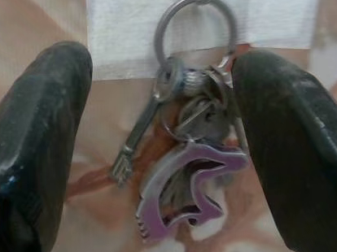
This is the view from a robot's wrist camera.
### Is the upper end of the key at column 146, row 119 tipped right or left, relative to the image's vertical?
Right.

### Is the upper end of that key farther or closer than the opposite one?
Closer.

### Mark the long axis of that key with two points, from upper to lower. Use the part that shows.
column 180, row 60 and column 111, row 181

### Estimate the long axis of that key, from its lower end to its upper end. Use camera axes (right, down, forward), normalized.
x=0.48, y=-0.79, z=-0.38

